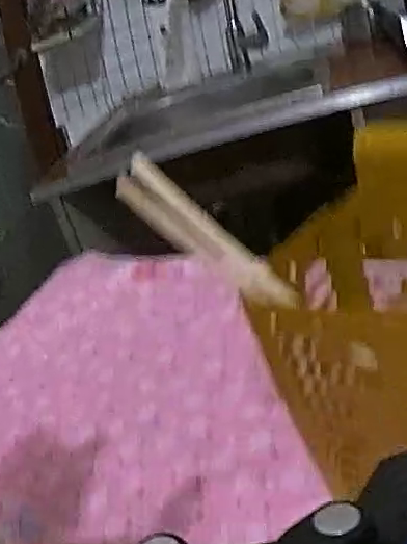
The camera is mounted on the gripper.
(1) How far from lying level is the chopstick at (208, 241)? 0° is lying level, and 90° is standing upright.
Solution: 58°
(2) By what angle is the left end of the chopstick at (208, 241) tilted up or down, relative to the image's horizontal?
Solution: up by 38°
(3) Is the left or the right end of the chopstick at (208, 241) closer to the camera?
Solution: left
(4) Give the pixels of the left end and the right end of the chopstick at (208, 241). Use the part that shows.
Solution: (123, 171) and (297, 307)
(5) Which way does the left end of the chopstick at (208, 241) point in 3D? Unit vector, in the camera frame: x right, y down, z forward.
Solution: (-0.81, -0.54, -0.24)
